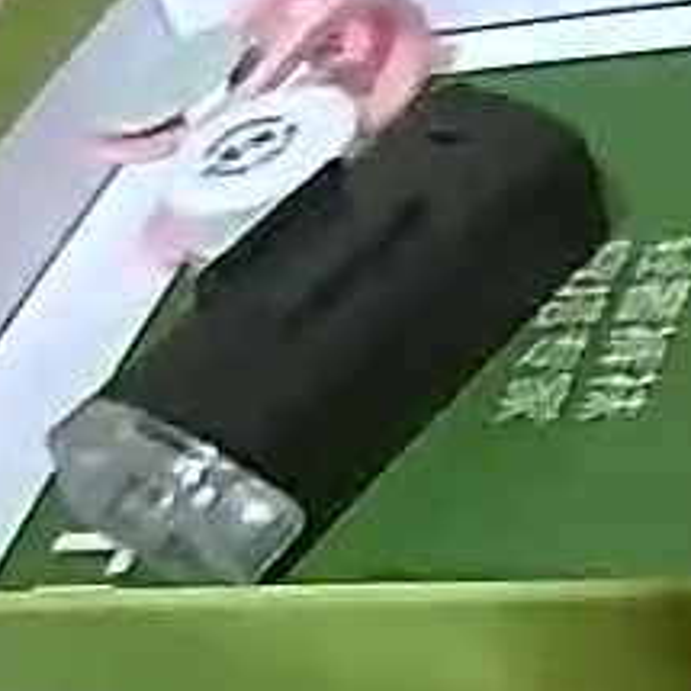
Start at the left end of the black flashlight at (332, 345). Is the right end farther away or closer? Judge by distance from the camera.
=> Farther away.
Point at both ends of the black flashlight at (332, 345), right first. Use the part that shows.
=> (570, 123) and (104, 576)
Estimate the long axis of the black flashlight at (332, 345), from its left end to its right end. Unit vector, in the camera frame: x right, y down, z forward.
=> x=0.66, y=-0.63, z=0.42
